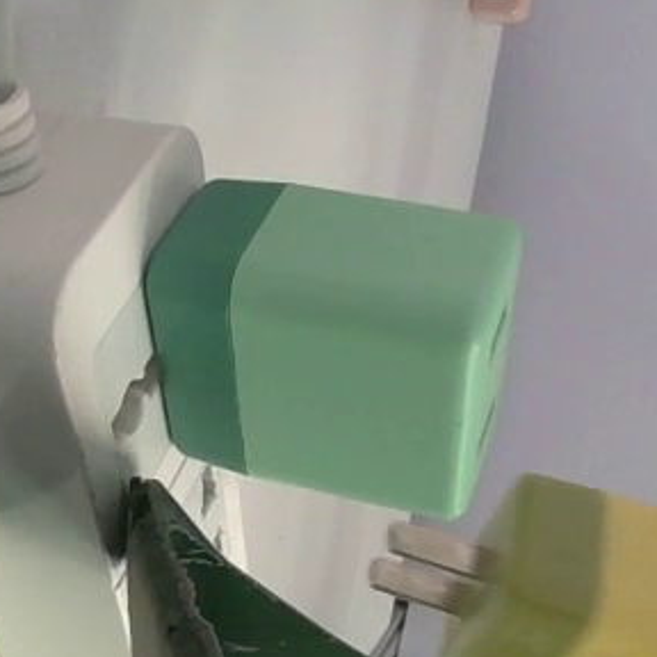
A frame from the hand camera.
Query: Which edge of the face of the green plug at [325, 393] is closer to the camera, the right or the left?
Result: right
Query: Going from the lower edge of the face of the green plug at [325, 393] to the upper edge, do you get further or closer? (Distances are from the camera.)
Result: closer
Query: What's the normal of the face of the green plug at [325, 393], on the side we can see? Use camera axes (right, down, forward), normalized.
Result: [-0.24, 0.61, -0.75]
